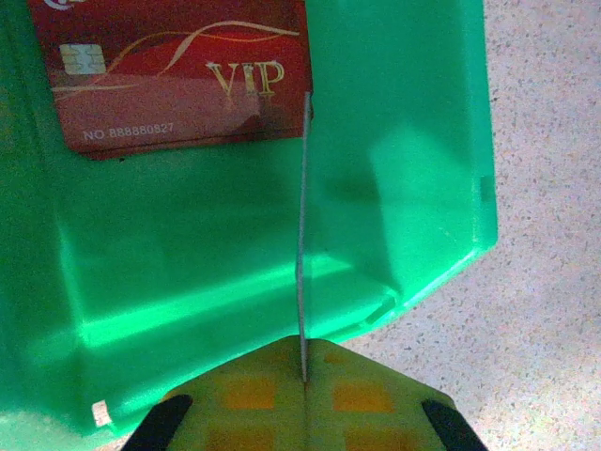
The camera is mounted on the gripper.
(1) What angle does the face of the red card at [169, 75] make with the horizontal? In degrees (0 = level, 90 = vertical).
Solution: 2°.
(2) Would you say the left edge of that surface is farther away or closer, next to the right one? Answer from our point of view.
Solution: Closer.
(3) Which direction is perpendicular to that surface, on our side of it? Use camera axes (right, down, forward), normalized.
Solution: [0.46, 0.12, -0.88]
